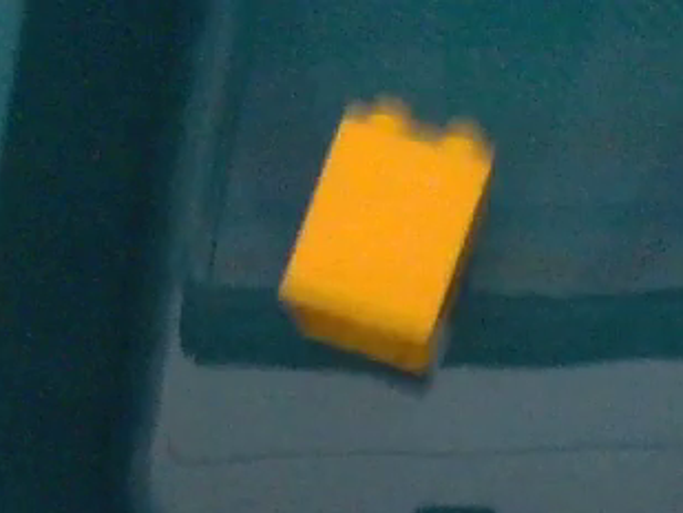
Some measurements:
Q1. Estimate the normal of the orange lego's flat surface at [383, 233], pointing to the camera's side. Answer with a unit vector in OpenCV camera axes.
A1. (-0.10, -0.31, -0.95)

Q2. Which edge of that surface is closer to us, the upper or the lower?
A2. Lower.

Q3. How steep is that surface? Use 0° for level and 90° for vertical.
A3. 2 degrees.

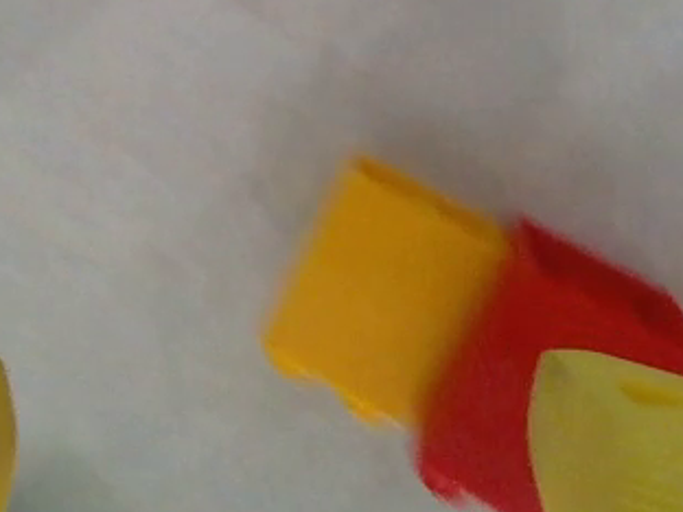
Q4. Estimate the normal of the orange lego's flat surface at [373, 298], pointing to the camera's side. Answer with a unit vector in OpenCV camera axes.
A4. (-0.17, 0.28, -0.94)

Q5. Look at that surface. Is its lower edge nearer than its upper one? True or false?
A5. False.

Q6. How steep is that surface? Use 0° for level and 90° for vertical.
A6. 2 degrees.

